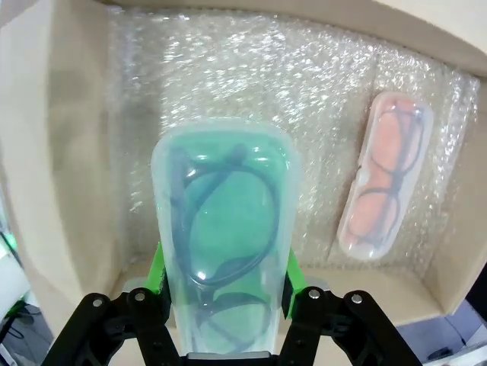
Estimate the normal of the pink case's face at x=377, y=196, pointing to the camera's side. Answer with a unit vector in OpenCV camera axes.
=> x=-0.17, y=0.34, z=-0.93
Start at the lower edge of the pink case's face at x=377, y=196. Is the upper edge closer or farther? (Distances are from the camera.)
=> Closer
